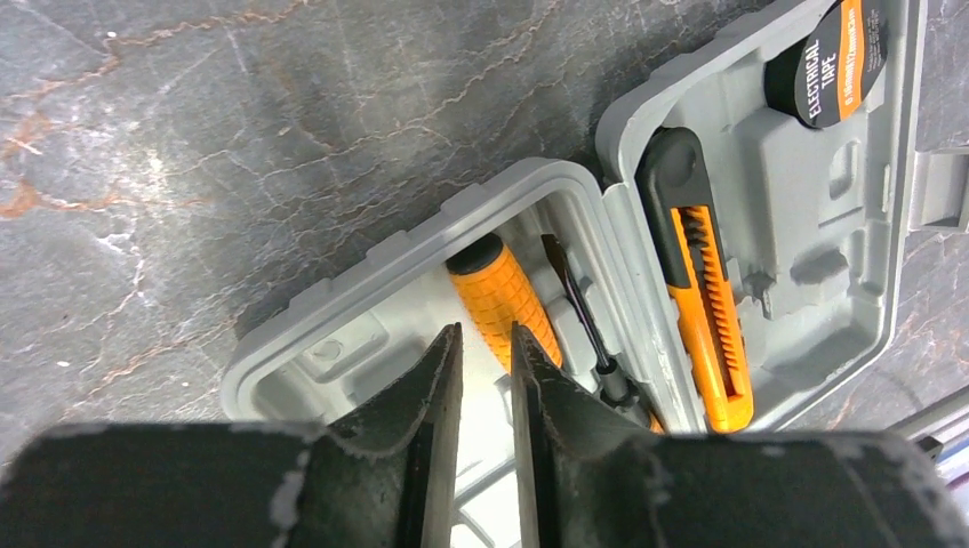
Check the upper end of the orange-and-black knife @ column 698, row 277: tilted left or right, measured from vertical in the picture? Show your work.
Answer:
Ends: upper column 661, row 131; lower column 736, row 431
Result: left
